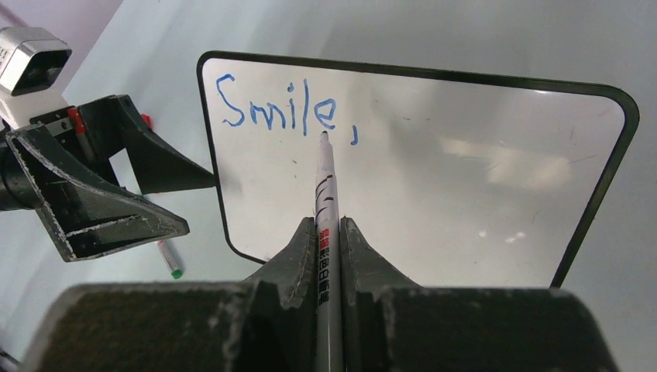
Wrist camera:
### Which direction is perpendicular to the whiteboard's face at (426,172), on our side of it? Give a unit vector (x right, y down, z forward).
[-0.38, 0.45, -0.81]

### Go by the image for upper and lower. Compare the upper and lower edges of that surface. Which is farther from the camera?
Lower

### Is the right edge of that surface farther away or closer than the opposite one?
Closer

